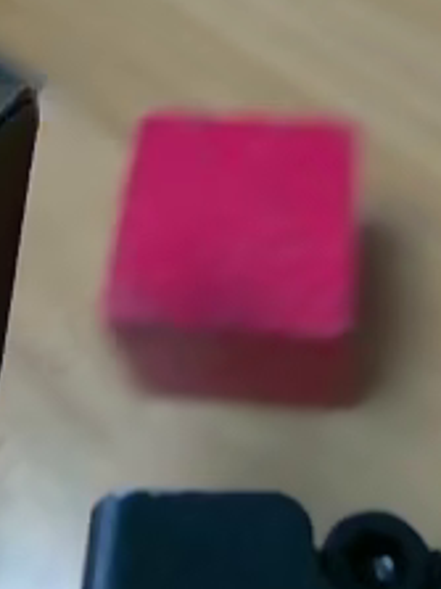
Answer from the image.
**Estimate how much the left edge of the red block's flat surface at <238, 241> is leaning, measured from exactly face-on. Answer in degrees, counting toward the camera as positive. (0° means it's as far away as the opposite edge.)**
-6

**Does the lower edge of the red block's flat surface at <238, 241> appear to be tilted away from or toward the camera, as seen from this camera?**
toward

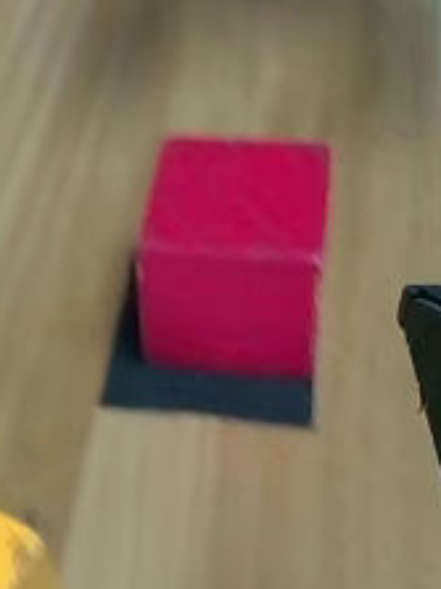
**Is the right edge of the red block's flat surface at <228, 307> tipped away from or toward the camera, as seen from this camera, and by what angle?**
toward by 8 degrees

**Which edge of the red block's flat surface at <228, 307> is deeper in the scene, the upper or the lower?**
lower

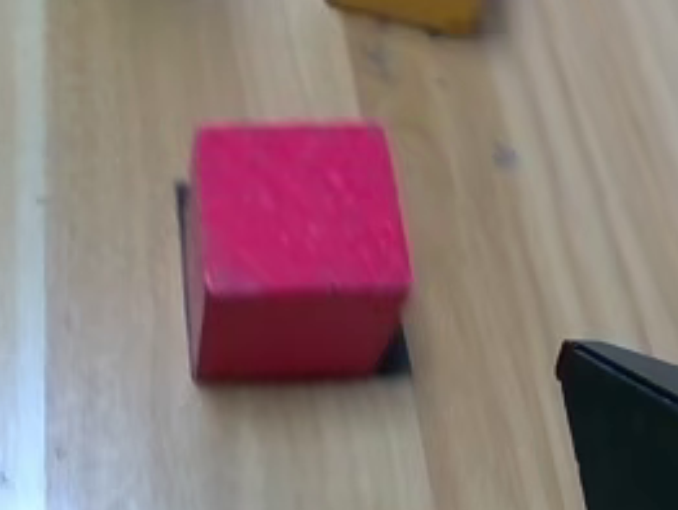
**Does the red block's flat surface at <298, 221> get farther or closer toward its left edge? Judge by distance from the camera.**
closer

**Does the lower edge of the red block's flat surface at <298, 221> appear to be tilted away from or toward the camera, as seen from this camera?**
toward

